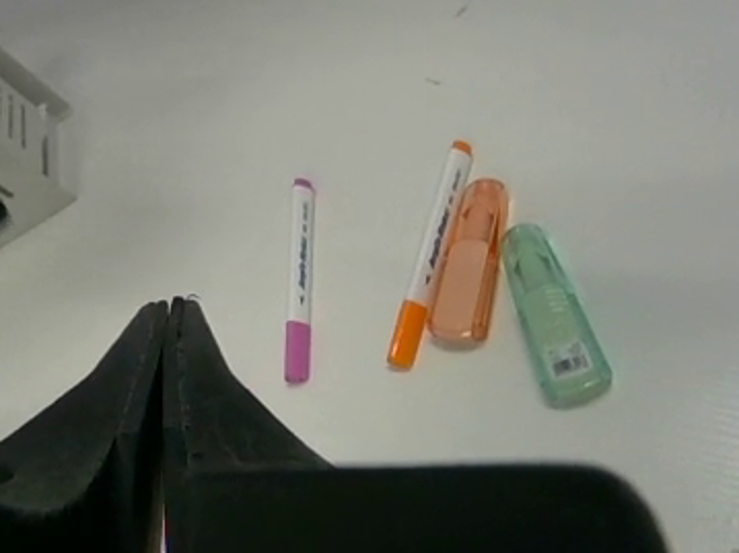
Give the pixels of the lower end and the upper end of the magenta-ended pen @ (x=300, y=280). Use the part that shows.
(x=295, y=383) and (x=305, y=179)
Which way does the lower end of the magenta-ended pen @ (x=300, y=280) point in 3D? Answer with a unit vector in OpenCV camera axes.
[0.00, 0.86, -0.51]
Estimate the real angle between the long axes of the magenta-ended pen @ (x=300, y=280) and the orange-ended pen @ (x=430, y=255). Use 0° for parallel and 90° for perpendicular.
19°
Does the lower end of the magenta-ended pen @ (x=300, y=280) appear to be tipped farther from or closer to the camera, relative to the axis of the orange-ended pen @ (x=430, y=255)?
Closer to the camera
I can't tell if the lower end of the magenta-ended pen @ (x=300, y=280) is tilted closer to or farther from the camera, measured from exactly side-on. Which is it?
Closer to the camera
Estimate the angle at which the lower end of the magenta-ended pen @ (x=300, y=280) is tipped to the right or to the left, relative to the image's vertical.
3° to the left
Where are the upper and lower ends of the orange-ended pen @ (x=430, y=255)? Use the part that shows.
(x=465, y=141) and (x=396, y=368)
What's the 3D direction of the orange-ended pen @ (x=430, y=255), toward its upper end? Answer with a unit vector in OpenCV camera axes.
[0.29, -0.88, 0.37]
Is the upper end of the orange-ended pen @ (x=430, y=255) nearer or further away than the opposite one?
Further away
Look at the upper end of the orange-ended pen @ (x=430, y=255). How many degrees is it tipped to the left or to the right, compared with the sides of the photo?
17° to the right
